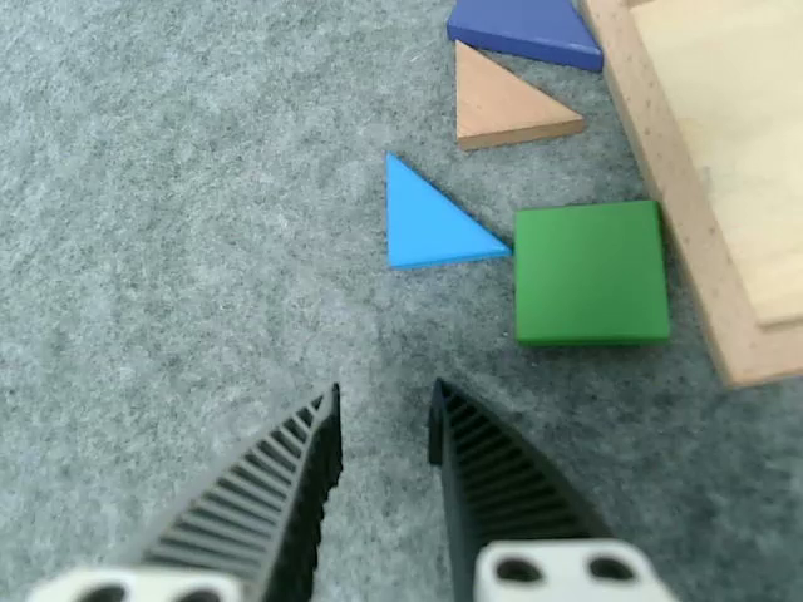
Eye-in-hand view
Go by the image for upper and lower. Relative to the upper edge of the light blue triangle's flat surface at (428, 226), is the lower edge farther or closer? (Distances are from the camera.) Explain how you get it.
Normal (right, down, forward): x=-0.22, y=-0.23, z=-0.95
Result: Closer
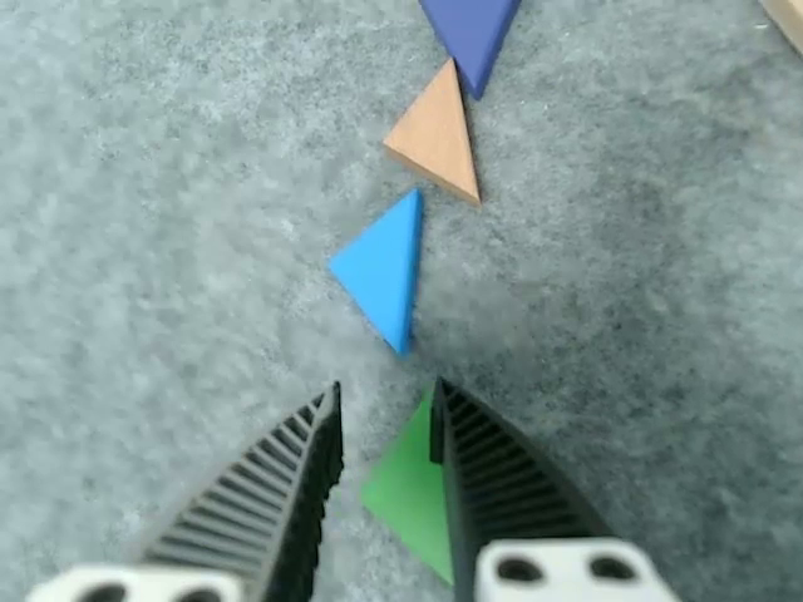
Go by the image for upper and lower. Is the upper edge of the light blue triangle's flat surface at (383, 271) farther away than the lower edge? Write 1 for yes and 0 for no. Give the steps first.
Normal (right, down, forward): x=-0.34, y=-0.21, z=-0.92
Result: 1
